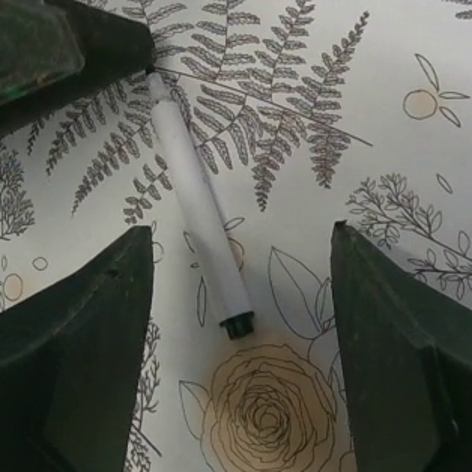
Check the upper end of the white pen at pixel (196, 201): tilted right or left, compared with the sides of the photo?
Left
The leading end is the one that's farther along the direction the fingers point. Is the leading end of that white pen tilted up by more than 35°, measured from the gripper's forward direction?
No
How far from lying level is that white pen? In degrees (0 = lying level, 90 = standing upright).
1°
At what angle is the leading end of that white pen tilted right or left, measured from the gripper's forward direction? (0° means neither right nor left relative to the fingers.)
21° left
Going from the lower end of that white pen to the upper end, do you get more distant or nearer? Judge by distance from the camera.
More distant
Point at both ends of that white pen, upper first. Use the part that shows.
(152, 68) and (241, 336)
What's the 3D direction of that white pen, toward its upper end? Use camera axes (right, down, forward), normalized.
x=-0.32, y=-0.92, z=0.21
